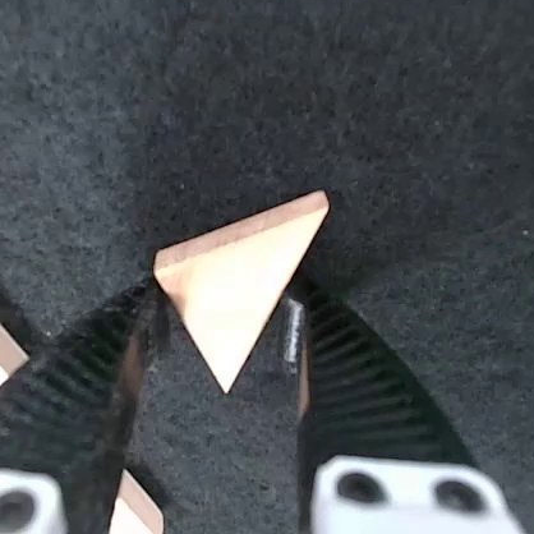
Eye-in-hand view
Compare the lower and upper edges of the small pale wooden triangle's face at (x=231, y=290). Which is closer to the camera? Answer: Upper
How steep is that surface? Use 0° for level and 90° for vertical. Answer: 1 degree
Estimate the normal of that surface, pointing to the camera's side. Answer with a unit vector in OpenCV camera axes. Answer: (0.03, 0.59, -0.81)
